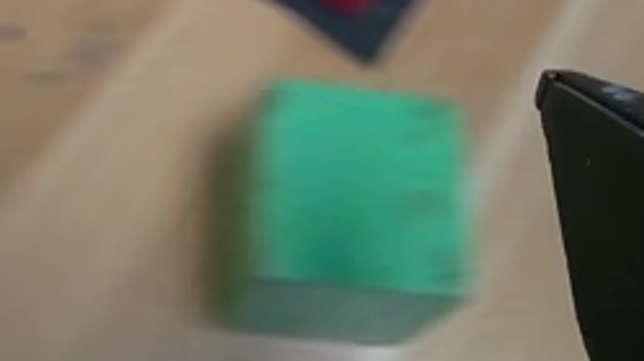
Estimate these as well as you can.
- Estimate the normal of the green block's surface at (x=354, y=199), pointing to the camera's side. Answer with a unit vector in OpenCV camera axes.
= x=0.24, y=-0.36, z=-0.90
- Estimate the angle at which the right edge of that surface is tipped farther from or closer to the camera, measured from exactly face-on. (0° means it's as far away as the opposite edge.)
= farther by 17°
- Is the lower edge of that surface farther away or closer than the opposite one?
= closer
